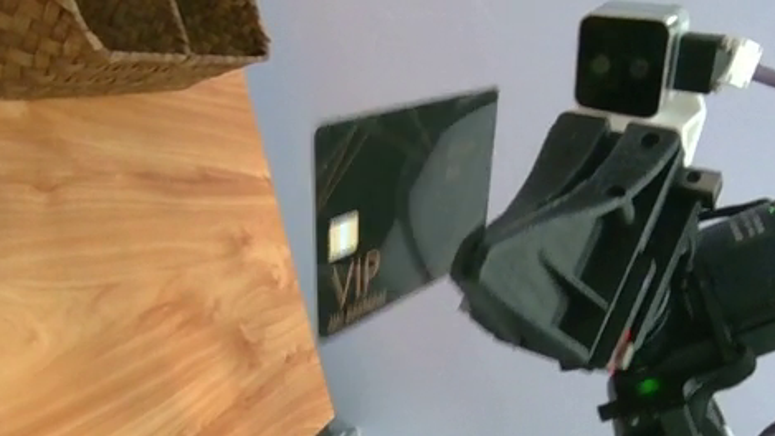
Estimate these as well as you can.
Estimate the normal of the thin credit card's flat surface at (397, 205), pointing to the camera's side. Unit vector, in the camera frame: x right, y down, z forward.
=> x=0.77, y=0.17, z=-0.61
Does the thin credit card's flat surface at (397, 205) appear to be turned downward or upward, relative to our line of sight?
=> down
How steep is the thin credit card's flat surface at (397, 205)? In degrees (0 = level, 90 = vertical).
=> 34°
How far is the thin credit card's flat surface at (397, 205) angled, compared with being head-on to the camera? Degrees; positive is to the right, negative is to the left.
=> 52
